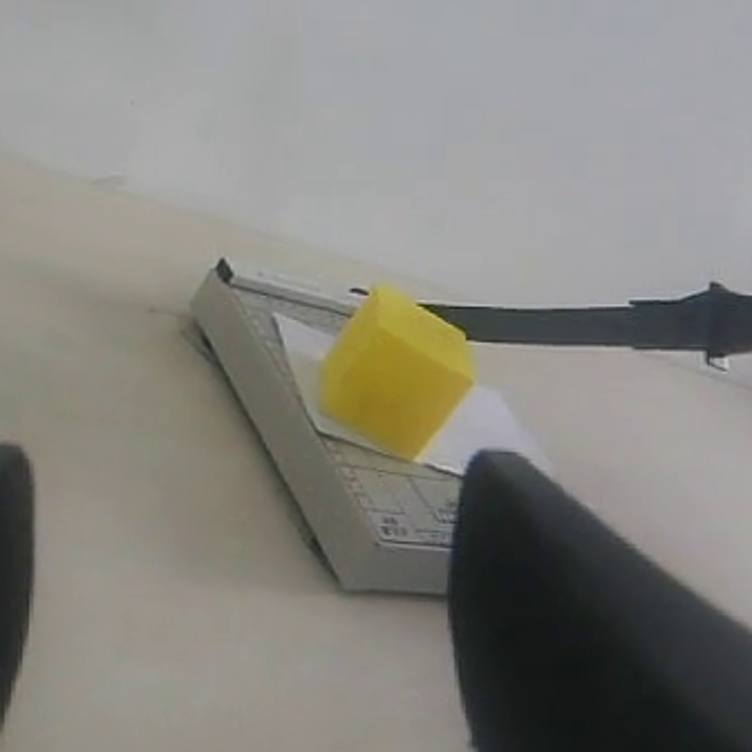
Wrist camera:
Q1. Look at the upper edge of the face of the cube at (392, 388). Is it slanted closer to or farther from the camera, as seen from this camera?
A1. Closer.

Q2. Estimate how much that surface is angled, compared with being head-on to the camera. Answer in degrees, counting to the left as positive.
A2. 4

